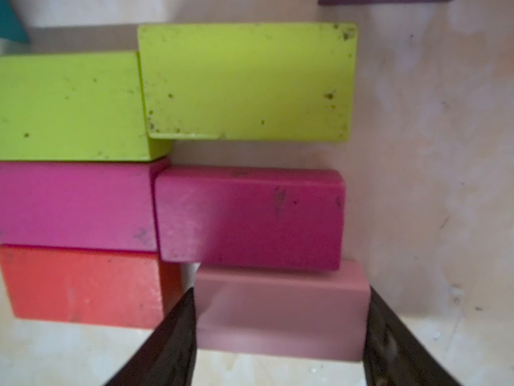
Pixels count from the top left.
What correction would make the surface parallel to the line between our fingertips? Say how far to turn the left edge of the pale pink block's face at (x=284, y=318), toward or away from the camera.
Turn it toward the camera by 3 degrees.

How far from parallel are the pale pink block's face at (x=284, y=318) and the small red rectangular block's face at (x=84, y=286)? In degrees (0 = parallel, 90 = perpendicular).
5 degrees.

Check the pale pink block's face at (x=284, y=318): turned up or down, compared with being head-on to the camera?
Down.

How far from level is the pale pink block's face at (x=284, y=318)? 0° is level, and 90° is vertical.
5 degrees.

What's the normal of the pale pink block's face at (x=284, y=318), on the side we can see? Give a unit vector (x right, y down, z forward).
(-0.12, 0.25, -0.96)

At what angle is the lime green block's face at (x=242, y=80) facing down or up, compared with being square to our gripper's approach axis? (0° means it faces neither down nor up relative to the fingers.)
Up by 13 degrees.

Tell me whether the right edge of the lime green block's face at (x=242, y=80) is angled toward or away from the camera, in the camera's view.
Toward.

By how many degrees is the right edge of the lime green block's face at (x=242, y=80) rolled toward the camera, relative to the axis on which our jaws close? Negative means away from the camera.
4

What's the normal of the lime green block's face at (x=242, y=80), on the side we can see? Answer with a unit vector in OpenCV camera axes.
(-0.13, 0.33, -0.94)

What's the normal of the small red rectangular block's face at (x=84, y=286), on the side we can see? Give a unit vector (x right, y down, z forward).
(-0.12, 0.34, -0.93)

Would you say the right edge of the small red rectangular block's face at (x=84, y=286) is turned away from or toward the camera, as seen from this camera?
Toward.

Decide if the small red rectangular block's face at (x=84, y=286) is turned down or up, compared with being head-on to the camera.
Down.

